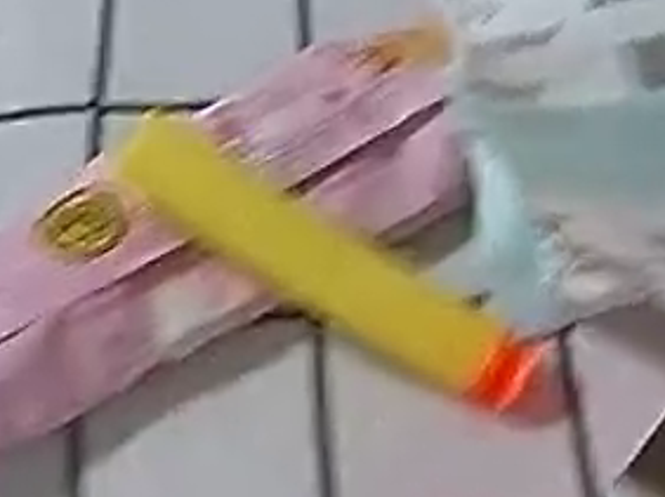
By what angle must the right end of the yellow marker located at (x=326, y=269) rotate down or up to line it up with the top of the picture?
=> Turn it 32° up.
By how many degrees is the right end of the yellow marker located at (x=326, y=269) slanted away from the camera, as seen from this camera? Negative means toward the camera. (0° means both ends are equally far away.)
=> 0
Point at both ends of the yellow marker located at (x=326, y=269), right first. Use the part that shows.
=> (x=530, y=393) and (x=126, y=140)
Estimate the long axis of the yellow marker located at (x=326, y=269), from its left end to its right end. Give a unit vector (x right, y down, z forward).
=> [0.85, 0.53, 0.00]
